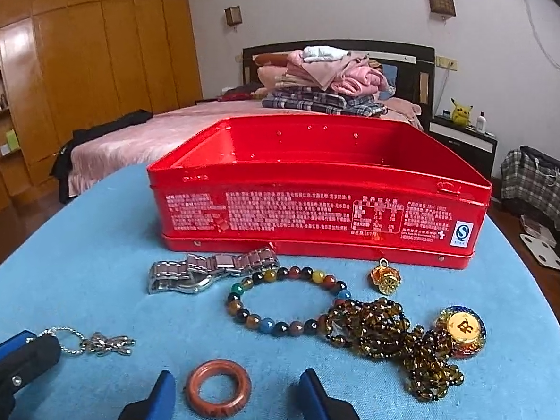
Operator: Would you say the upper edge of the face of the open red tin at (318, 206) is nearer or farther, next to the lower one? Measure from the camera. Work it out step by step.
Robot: Normal (right, down, forward): (-0.10, 0.43, -0.90)
Result: Nearer
